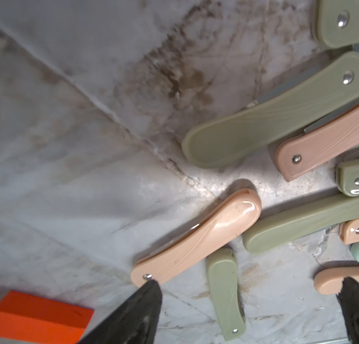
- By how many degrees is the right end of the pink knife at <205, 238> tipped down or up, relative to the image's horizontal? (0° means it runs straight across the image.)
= Up by 36°
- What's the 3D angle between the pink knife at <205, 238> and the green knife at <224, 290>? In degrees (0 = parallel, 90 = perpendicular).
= 59°
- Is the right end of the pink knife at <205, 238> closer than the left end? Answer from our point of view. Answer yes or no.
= Yes
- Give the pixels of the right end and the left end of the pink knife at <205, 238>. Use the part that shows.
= <260, 198> and <135, 288>
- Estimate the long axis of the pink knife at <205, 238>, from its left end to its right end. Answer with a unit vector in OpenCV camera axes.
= (0.71, -0.57, -0.41)
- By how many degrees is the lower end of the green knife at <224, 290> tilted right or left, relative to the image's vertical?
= Right by 11°
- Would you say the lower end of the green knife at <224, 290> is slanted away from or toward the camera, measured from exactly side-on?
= Away
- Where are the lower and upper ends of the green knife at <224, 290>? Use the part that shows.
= <234, 339> and <216, 249>
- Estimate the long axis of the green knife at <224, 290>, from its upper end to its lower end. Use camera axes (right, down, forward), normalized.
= (0.23, 0.89, 0.40)
